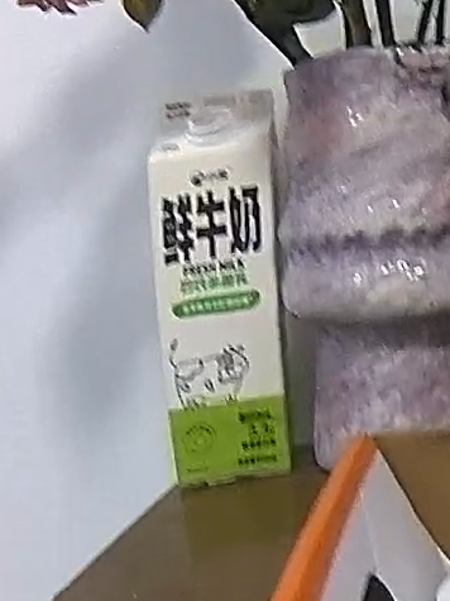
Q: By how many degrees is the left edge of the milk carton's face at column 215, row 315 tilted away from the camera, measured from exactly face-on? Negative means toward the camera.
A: 8
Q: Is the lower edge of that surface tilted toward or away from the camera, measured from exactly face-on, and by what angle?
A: Away by 7 degrees
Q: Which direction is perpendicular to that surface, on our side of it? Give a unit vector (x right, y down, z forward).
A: x=-0.13, y=0.10, z=-0.99
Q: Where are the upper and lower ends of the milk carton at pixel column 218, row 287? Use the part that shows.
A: column 217, row 95 and column 232, row 480
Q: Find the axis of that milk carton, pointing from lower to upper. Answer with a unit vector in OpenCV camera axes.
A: x=-0.09, y=-0.99, z=-0.08
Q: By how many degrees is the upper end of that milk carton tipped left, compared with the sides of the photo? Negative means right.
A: 2
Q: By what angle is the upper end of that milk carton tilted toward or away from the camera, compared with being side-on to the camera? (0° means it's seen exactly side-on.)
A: Toward by 4 degrees
